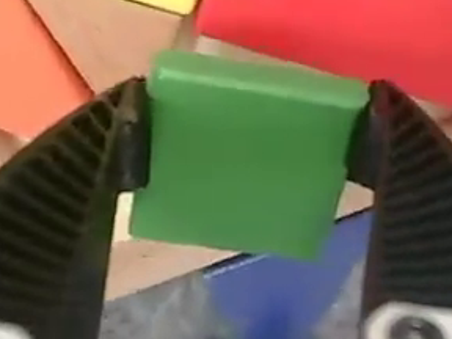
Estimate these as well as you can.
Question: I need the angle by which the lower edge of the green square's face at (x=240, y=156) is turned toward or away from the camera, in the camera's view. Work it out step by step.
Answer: Normal (right, down, forward): [-0.01, 0.65, -0.76]
Result: Away by 40 deg.

